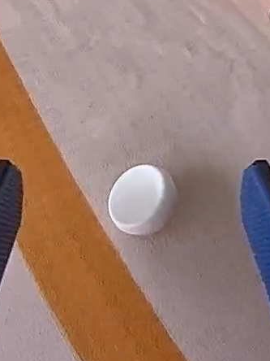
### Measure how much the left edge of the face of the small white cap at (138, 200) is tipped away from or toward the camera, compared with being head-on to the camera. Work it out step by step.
Normal (right, down, forward): [-0.46, -0.11, -0.88]
Result: 27° away

